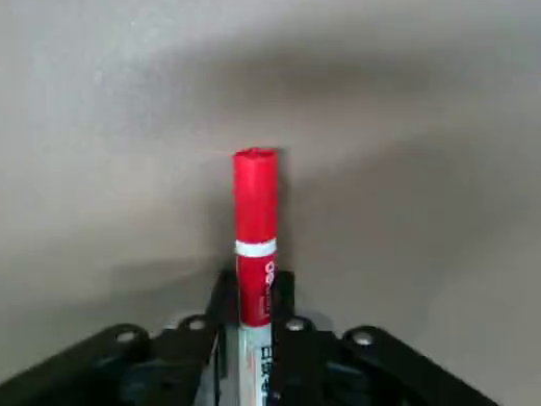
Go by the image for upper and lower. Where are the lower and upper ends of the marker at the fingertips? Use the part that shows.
(253, 405) and (256, 148)
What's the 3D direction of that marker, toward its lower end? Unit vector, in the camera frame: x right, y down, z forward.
(-0.02, 0.96, 0.27)
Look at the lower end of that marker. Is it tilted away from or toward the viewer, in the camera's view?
away from the viewer
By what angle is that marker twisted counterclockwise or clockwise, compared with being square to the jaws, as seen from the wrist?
2° clockwise
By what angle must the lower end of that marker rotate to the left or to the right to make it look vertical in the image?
turn it 1° to the right
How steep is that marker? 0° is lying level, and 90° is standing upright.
2°
